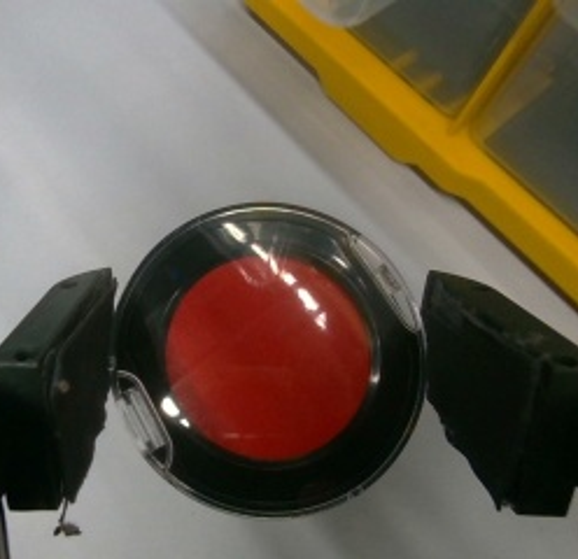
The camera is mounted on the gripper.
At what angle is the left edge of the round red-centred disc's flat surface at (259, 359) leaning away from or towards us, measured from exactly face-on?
3° towards

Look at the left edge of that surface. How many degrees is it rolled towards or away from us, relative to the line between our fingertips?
2° away

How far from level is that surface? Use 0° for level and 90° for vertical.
3°

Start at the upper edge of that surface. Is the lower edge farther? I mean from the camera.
no

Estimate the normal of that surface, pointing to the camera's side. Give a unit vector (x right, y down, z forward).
x=0.10, y=-0.32, z=-0.94

